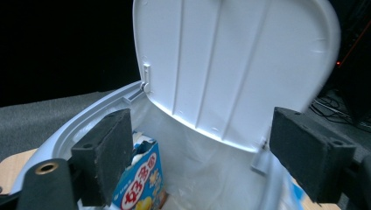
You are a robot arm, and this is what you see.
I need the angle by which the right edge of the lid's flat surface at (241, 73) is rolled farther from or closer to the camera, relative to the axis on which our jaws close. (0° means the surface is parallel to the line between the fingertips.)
Closer to the camera by 30 degrees.
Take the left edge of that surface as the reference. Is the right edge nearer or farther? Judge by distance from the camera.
Nearer.
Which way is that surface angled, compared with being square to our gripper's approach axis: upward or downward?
Downward.
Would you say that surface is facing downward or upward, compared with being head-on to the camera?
Downward.
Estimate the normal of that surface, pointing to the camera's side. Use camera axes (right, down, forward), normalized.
(-0.49, 0.47, -0.73)
